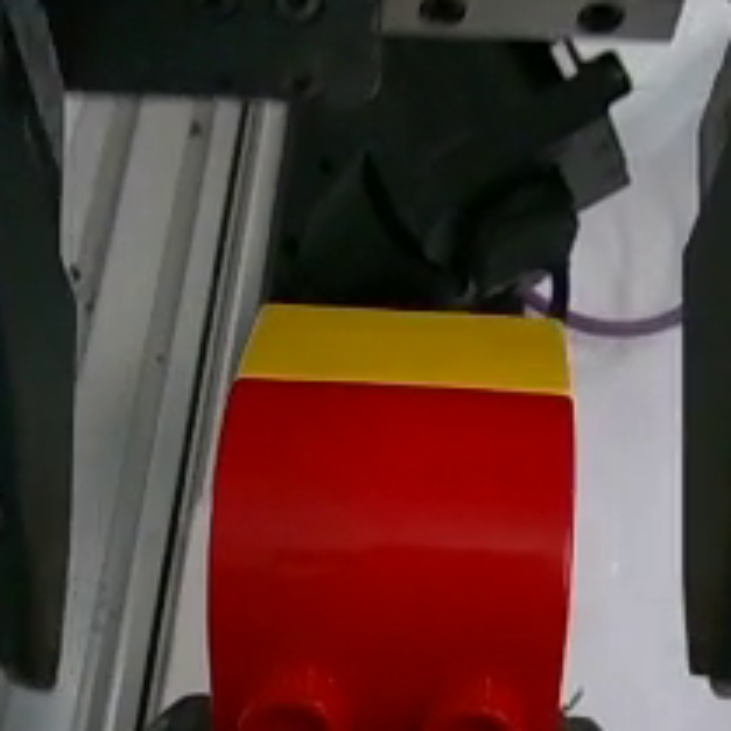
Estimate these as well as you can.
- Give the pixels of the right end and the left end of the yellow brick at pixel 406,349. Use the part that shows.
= 570,361 and 241,337
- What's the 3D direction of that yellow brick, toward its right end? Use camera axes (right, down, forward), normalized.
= [1.00, 0.07, -0.04]
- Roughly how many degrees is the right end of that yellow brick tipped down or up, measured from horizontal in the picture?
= 4° down.
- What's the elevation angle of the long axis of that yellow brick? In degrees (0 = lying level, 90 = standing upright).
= 28°.
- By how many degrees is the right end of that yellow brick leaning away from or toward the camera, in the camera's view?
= 1° toward.
